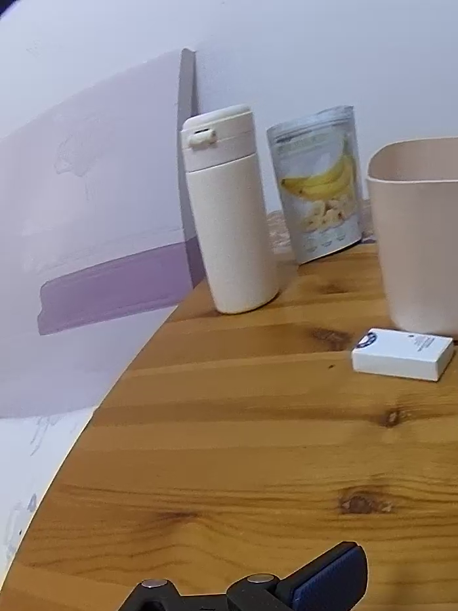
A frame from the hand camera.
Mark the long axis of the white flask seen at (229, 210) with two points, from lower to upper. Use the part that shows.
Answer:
(250, 311) and (215, 109)
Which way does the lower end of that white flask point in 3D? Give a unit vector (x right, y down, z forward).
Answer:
x=0.27, y=0.87, z=0.40
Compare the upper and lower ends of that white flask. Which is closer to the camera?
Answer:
Upper
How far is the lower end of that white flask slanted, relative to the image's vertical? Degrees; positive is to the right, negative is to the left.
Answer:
10
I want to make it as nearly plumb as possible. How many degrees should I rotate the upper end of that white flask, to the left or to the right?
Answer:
Turn it 1 deg left
